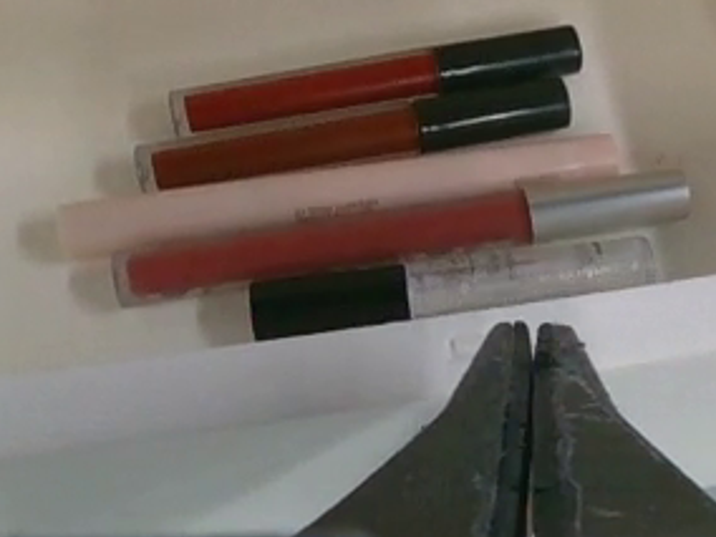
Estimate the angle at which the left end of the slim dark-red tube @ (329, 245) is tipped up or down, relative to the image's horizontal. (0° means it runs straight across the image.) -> Down by 9 deg
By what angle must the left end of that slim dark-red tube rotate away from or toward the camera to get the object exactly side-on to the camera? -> 0 deg
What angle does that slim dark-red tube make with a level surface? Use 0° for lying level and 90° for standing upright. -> 1 deg
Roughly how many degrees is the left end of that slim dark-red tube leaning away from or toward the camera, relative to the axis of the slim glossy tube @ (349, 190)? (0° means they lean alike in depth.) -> Away by 1 deg
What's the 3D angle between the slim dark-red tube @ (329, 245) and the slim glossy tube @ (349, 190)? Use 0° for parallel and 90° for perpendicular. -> 1 deg
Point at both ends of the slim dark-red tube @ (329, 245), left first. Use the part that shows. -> (115, 279) and (529, 213)
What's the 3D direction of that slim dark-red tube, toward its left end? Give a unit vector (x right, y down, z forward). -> (-0.99, 0.16, -0.02)
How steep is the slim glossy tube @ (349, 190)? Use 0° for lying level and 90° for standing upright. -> 0 deg
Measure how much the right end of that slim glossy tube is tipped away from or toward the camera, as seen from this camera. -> Away by 2 deg
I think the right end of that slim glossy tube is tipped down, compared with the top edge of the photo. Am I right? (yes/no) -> No
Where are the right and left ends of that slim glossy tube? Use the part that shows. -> (618, 149) and (58, 234)
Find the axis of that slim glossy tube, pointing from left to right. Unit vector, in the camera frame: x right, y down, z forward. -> (0.99, -0.16, 0.03)
